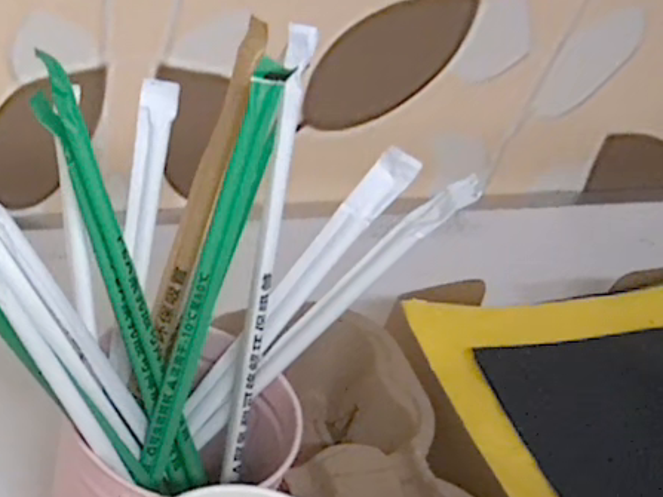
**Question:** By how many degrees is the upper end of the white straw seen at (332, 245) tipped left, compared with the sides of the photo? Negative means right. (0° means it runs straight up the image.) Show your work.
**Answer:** Ends: upper (408, 152); lower (262, 331)
Result: -39

